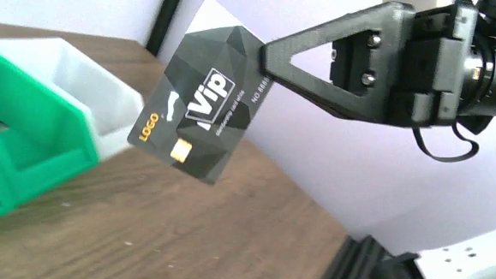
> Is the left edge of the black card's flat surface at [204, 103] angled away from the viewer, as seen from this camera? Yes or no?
No.
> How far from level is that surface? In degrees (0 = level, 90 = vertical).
63 degrees.
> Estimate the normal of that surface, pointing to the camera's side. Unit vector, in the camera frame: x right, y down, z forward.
(0.29, 0.11, -0.95)
